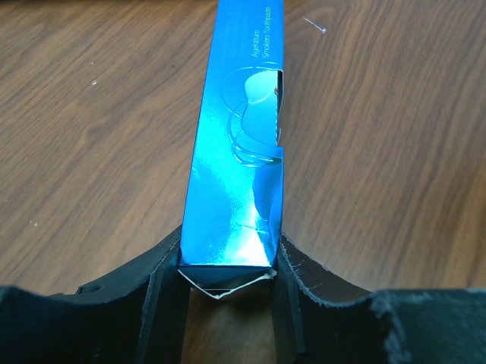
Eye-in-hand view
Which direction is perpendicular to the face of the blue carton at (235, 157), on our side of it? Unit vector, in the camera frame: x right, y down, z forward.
(-0.04, -0.44, -0.90)

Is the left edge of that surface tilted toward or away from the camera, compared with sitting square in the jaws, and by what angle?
away by 2°

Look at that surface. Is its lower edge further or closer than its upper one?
closer

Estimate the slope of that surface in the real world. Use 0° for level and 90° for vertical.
2°

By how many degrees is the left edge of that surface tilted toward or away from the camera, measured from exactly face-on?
away by 4°

